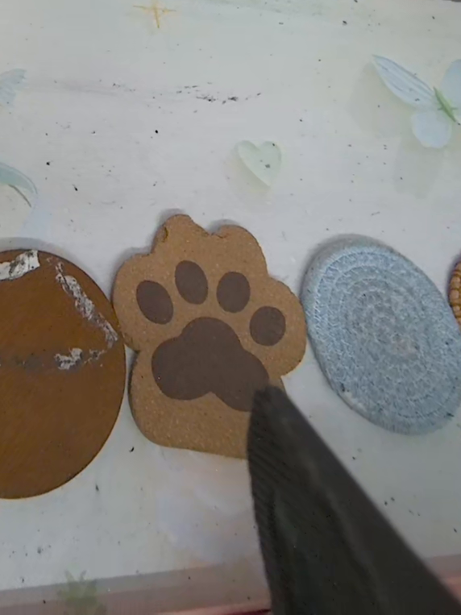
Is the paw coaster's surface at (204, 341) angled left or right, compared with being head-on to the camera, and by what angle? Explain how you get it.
Normal (right, down, forward): [0.42, -0.23, -0.88]
Result: 23 deg right
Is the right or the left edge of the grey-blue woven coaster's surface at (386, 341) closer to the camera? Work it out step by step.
Normal (right, down, forward): [0.41, -0.24, -0.88]
Result: Left
